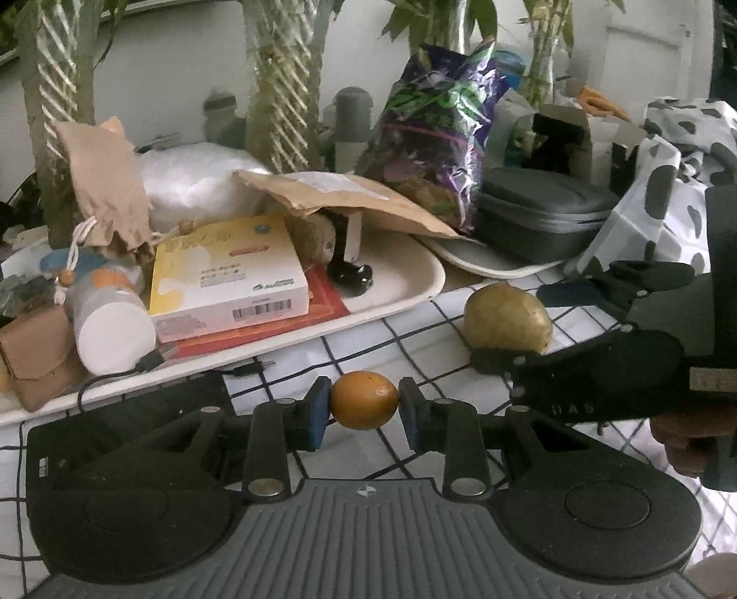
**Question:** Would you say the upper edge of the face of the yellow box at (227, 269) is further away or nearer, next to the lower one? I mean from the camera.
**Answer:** further away

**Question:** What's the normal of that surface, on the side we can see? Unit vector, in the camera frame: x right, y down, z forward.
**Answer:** x=0.14, y=-0.70, z=-0.70

